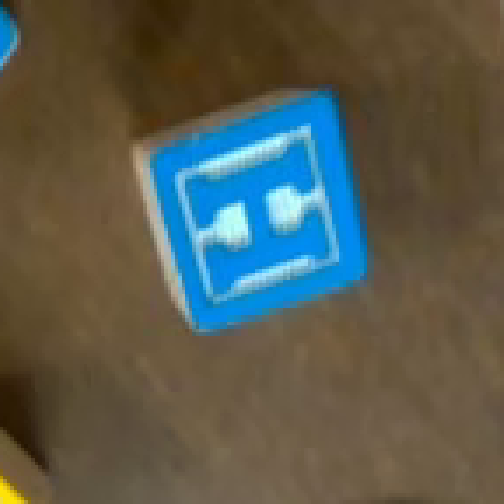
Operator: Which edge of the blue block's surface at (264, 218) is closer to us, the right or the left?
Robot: Left
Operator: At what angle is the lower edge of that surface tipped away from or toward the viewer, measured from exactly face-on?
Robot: Away by 5°
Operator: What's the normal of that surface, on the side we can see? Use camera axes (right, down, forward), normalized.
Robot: (0.17, 0.12, -0.98)
